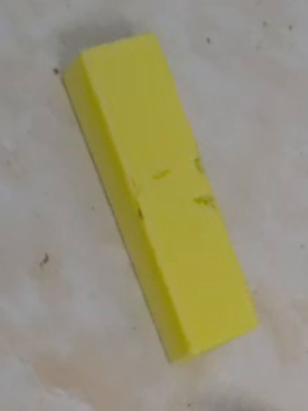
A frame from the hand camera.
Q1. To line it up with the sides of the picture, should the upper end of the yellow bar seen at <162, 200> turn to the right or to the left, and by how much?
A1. turn it to the right by 19°

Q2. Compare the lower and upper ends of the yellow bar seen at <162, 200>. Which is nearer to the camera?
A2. the lower end

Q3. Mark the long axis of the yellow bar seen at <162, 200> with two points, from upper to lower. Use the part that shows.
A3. <107, 38> and <213, 347>

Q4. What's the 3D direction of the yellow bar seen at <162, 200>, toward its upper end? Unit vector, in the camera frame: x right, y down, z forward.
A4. (-0.38, -0.91, 0.19)

